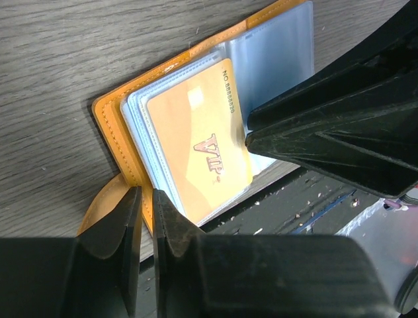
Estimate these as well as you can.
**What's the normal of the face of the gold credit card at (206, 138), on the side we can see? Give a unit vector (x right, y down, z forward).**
[0.65, 0.28, -0.71]

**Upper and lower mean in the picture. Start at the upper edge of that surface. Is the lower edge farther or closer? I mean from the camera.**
farther

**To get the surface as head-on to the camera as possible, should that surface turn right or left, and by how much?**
turn it 41° left

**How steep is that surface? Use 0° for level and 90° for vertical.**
2°

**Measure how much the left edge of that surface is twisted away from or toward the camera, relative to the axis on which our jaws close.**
29° toward the camera

